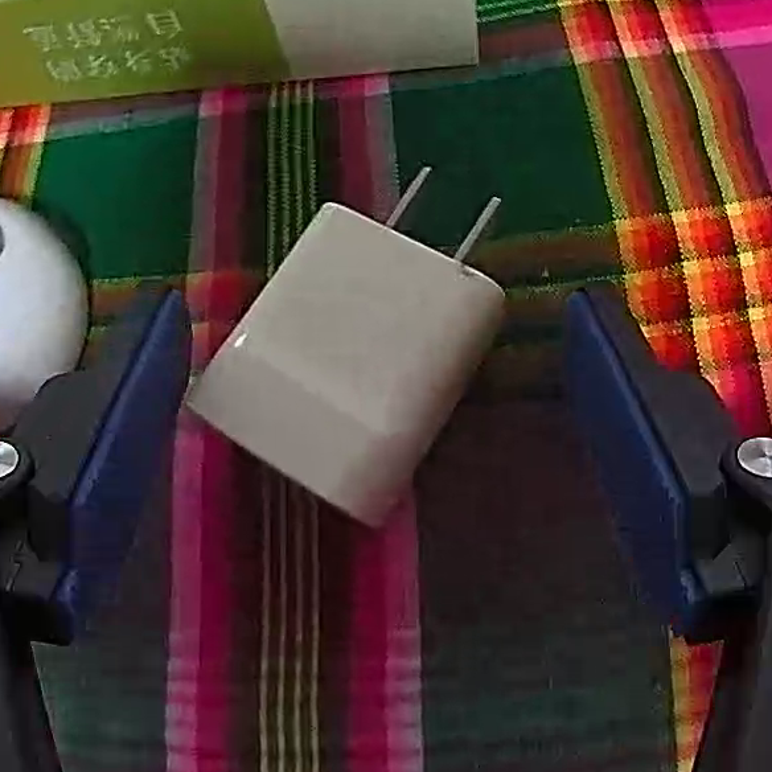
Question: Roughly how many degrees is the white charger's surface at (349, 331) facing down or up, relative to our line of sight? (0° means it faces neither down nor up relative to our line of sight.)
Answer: 18 degrees up

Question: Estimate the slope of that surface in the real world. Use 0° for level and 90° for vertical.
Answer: 5 degrees

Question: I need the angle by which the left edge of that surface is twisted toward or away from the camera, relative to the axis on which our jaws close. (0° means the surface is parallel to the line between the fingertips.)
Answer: 4 degrees away

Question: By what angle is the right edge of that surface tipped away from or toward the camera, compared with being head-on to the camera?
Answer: 5 degrees toward

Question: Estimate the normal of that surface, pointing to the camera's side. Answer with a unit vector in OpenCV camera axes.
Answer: (-0.05, -0.24, -0.97)

